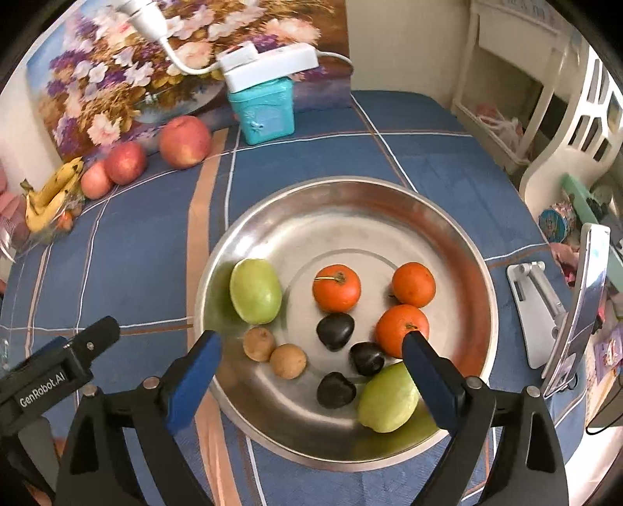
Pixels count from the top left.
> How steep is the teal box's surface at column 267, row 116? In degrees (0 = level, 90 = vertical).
89°
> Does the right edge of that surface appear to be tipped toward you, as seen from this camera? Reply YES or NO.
NO
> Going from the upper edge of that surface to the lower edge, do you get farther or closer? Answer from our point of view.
farther
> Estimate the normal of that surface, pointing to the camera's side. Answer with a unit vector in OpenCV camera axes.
[0.35, 0.82, -0.45]
